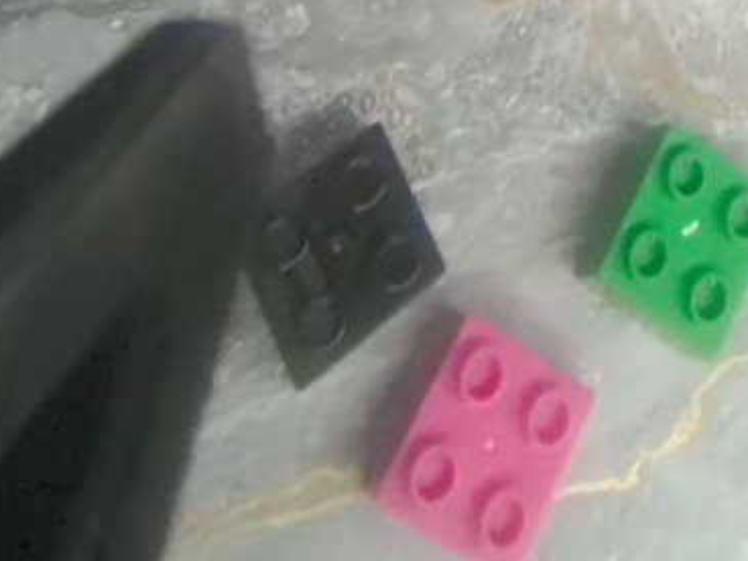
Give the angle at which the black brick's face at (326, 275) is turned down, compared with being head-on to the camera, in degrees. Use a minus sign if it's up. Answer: 0
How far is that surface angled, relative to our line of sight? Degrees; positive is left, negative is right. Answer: -2
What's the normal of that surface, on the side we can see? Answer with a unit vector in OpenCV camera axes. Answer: (0.07, 0.00, -1.00)
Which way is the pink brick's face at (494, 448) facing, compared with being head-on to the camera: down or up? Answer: down
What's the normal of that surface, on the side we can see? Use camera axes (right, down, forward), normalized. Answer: (0.06, 0.09, -0.99)
